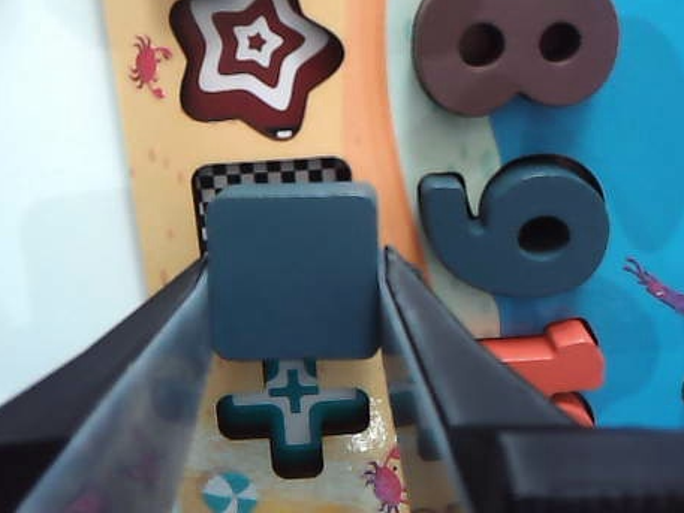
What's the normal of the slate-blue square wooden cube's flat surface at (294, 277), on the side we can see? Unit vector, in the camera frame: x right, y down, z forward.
(-0.03, 0.28, -0.96)
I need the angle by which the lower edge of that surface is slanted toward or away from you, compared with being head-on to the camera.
Away by 18°
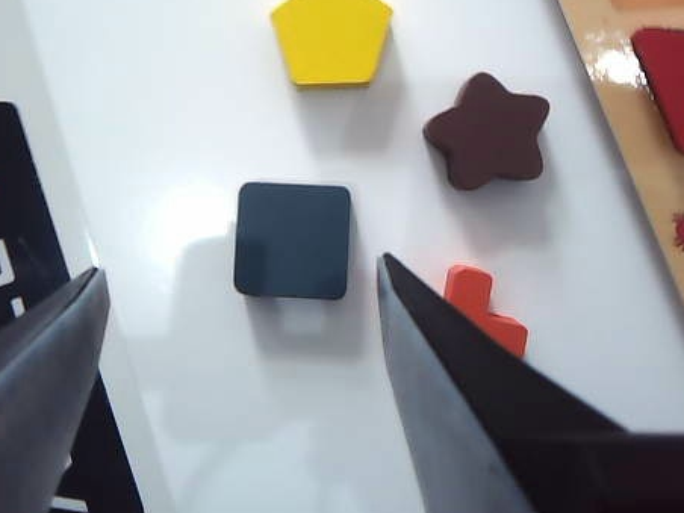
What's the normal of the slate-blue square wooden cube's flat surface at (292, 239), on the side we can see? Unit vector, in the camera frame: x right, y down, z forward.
(-0.02, 0.10, -0.99)
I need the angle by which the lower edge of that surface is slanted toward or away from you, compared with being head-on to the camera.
Away by 4°
